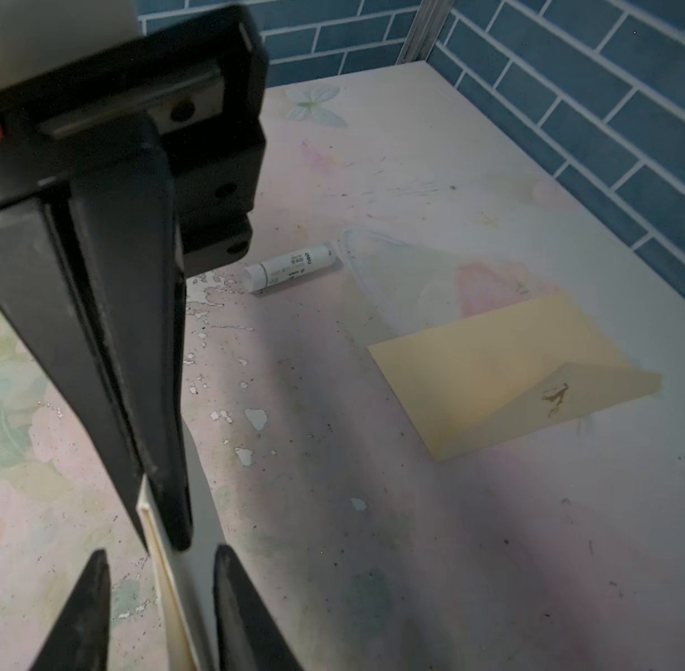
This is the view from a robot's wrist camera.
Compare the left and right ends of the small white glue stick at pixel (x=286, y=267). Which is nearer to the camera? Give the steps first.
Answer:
Ends: left (x=244, y=283); right (x=333, y=250)
Axis, right to left (right, down, forward): (-0.80, 0.32, -0.51)
Result: The left end.
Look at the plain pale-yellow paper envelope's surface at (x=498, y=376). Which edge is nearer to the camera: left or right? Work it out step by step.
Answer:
Normal (right, down, forward): (0.33, -0.54, -0.77)
Result: The left edge.
